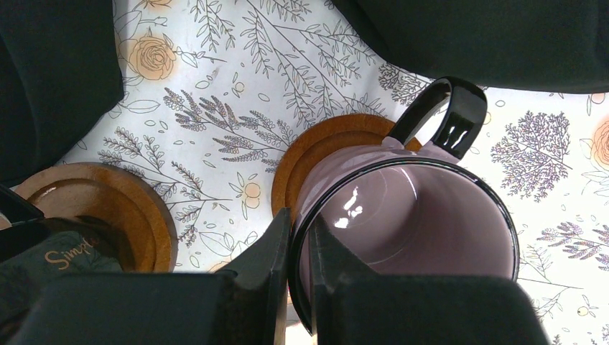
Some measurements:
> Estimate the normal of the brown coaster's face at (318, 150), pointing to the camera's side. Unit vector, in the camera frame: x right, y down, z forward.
[0.00, 0.17, -0.98]
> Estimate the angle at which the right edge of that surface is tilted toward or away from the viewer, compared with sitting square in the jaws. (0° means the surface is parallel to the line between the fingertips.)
0°
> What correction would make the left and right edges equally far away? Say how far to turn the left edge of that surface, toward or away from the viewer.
turn it 3° away from the viewer
